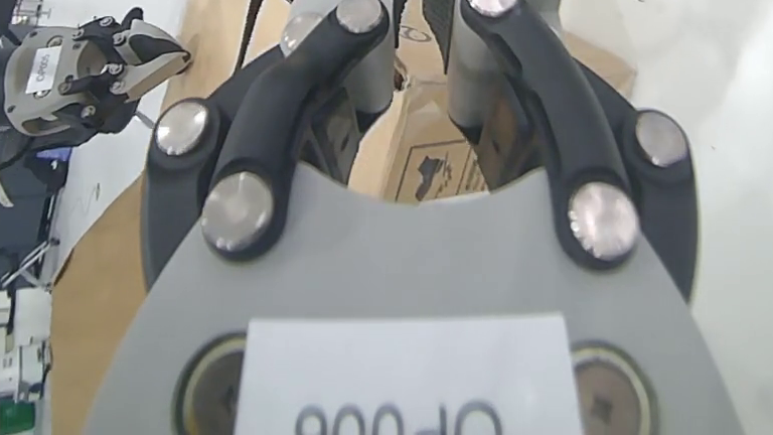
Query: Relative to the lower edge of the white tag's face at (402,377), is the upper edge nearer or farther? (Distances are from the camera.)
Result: farther
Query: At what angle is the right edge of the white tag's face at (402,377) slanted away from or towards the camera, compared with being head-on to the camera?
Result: 2° towards the camera
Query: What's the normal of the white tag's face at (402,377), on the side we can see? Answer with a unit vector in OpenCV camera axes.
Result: x=-0.05, y=-0.39, z=-0.92
